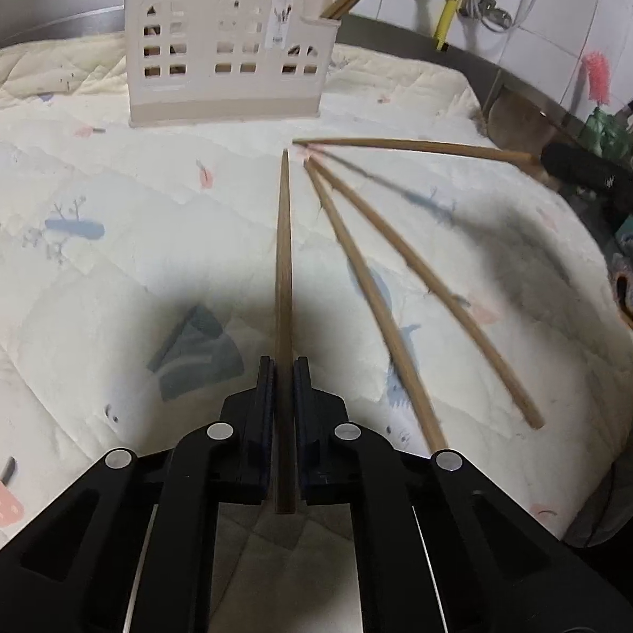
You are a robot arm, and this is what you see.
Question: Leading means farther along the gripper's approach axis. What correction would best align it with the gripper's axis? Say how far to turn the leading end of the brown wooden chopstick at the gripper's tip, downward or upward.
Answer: turn it 34° downward

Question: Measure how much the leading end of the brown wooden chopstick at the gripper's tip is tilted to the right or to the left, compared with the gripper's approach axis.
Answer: 0°

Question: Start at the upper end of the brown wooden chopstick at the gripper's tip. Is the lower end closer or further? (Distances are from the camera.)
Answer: closer

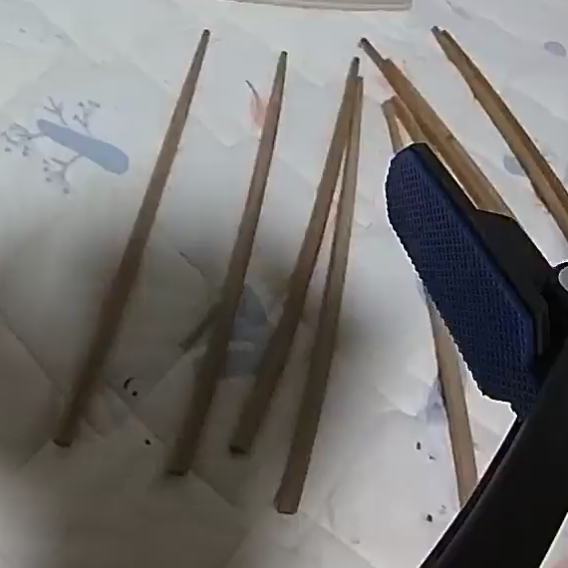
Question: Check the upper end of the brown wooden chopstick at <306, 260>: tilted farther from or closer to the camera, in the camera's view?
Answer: farther from the camera

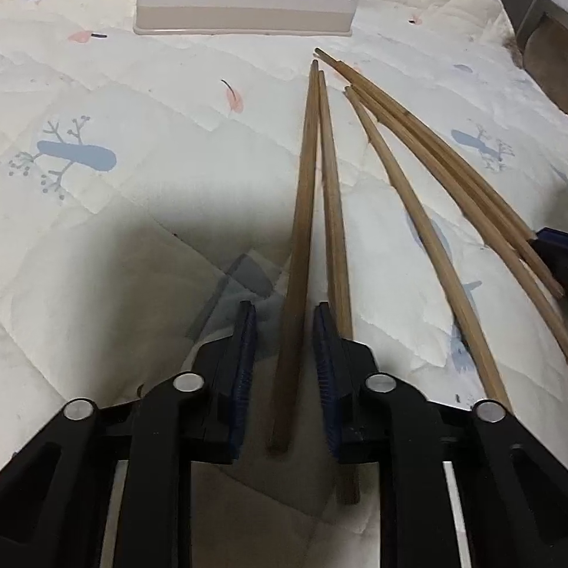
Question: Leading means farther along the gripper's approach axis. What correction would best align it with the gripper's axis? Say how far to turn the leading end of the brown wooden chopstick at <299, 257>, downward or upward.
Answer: turn it 37° downward

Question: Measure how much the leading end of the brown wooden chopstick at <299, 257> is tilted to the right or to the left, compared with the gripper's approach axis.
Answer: 8° to the right

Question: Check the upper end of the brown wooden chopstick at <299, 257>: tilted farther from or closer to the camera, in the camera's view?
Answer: farther from the camera

